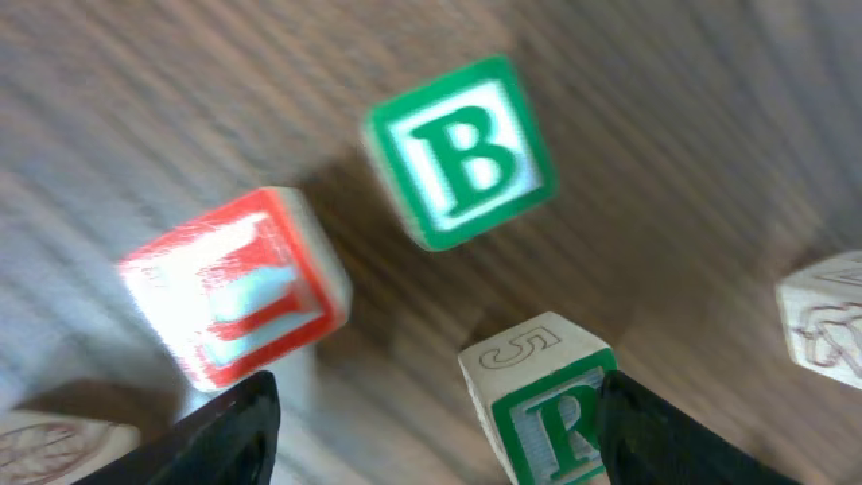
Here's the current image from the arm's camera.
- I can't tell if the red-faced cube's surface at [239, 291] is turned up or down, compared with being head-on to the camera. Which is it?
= down
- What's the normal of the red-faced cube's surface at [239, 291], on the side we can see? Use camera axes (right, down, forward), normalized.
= (0.17, 0.09, -0.98)
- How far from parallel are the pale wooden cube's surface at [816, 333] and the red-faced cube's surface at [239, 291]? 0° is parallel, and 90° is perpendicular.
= 88 degrees
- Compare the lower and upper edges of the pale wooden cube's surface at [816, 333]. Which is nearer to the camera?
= upper
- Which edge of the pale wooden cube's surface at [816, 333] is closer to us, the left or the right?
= right
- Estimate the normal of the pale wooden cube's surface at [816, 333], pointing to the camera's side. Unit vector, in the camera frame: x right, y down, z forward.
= (-0.93, 0.34, -0.15)
